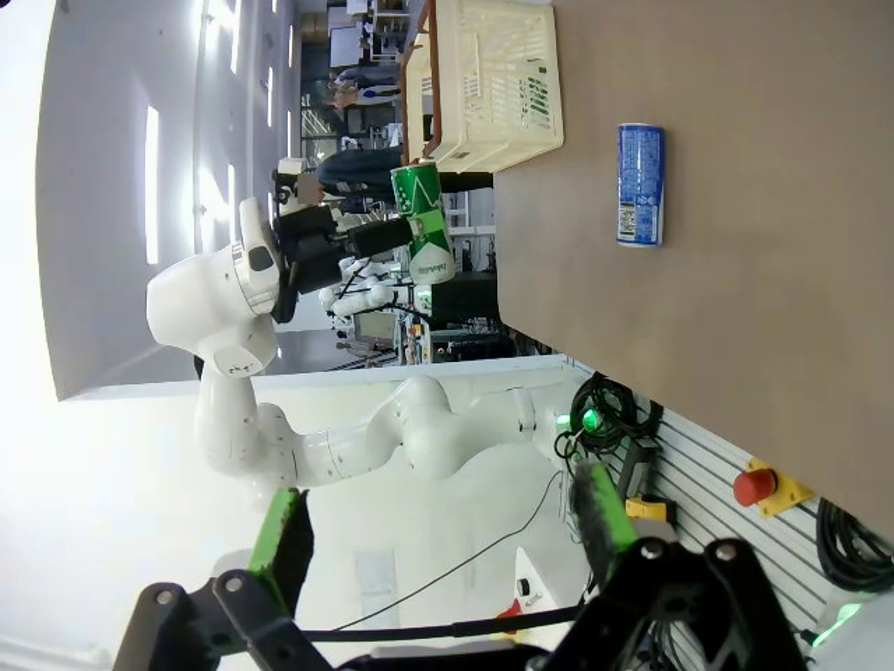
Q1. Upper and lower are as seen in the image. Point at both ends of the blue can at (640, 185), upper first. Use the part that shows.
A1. (640, 123) and (639, 246)

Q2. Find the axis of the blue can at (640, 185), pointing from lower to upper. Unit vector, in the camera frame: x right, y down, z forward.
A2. [-0.02, -0.96, -0.27]

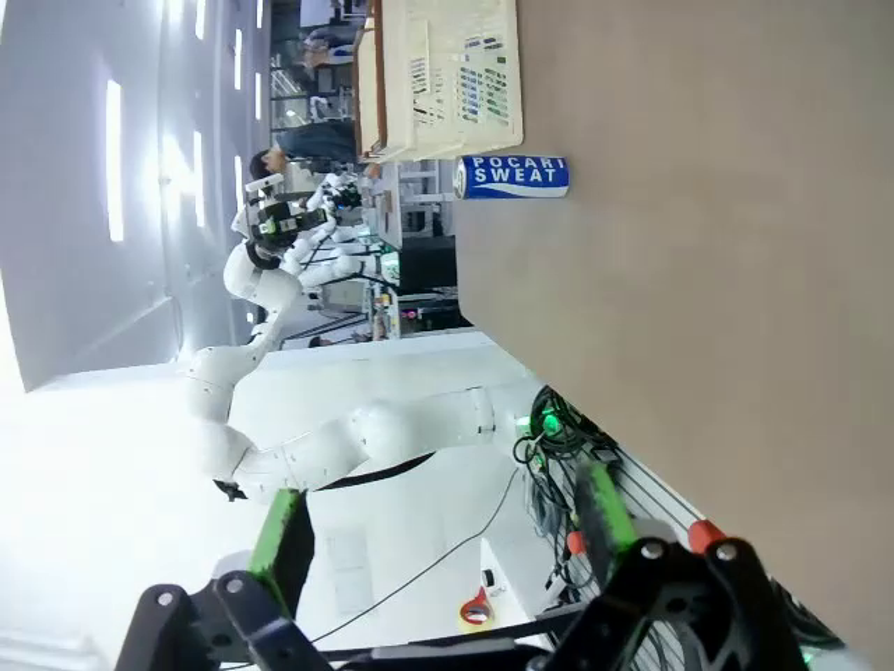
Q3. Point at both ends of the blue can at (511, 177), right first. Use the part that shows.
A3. (569, 177) and (454, 179)

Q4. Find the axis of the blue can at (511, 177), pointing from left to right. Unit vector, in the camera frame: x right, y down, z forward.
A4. [0.96, -0.12, 0.23]

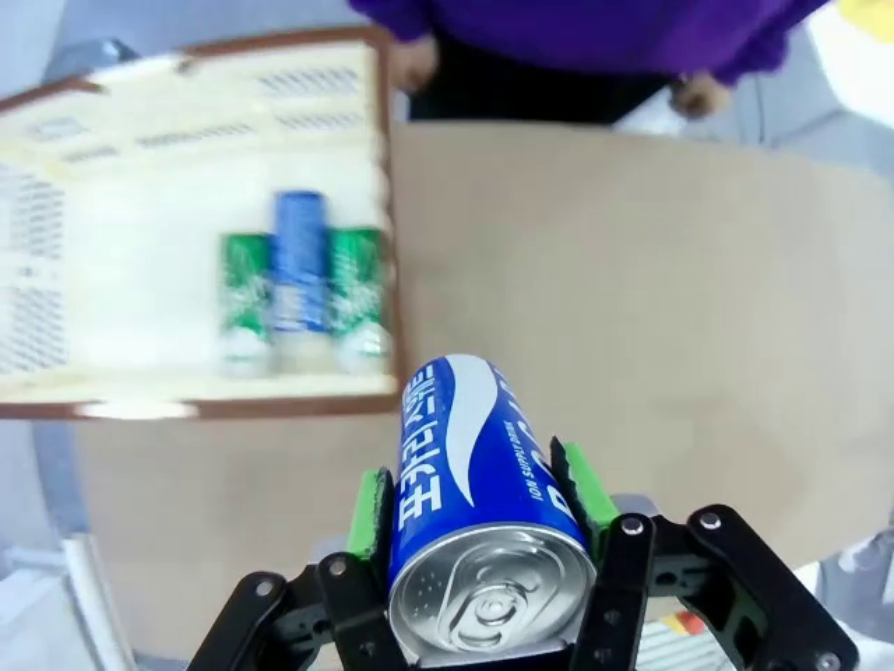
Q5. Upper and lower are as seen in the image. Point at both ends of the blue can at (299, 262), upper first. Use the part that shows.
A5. (300, 192) and (300, 332)

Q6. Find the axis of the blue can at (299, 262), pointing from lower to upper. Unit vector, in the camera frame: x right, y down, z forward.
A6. [-0.02, -1.00, -0.03]

